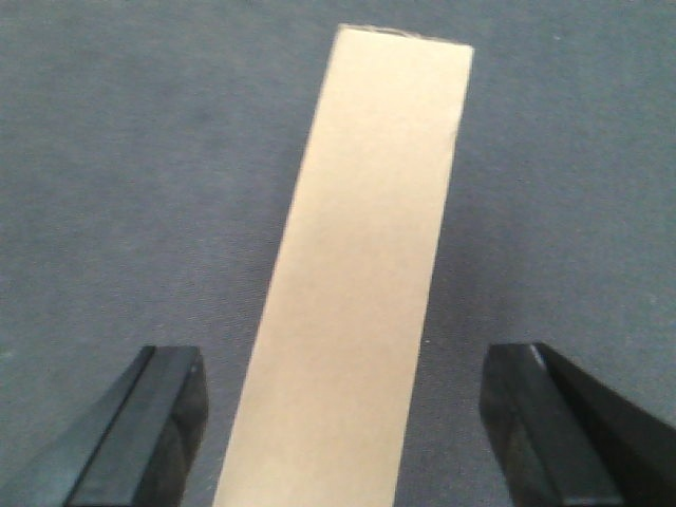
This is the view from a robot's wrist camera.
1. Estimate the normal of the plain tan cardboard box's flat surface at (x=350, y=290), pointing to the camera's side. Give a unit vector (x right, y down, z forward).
(-0.01, -0.27, -0.96)
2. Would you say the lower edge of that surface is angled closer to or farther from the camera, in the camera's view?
closer
